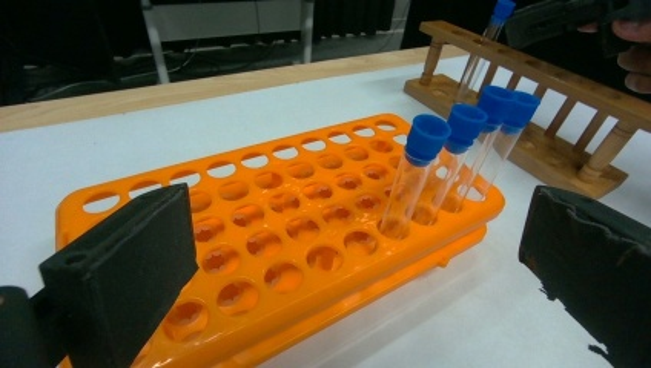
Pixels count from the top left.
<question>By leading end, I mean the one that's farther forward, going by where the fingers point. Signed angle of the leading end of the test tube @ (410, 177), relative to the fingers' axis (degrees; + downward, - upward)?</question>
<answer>64</answer>
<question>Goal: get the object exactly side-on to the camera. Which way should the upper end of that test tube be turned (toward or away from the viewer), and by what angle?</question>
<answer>Turn it away from the viewer by 41°.</answer>
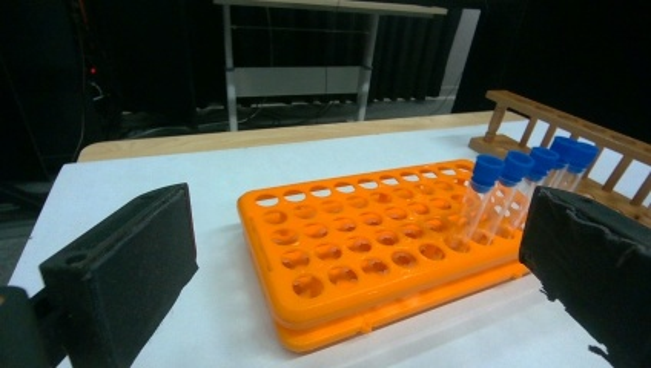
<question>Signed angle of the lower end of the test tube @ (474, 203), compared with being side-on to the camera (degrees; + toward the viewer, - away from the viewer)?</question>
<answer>-34</answer>
